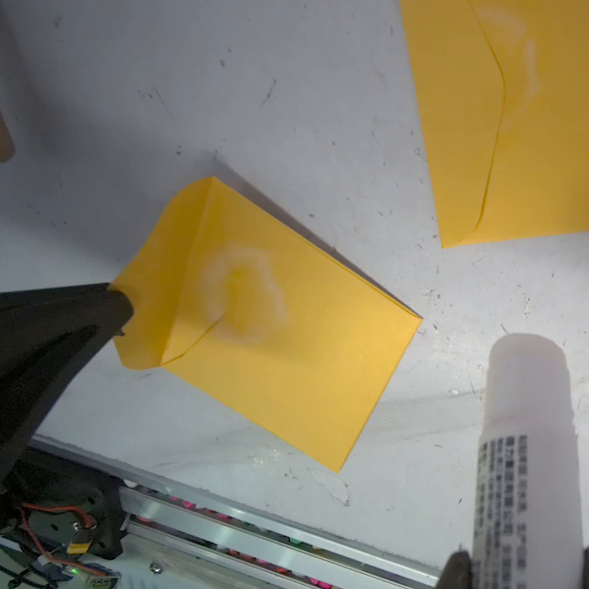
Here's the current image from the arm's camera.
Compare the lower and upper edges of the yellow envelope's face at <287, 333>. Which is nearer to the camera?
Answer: the upper edge
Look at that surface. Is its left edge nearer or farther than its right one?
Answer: farther
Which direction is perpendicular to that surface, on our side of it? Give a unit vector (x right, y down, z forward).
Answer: [-0.61, 0.26, -0.75]
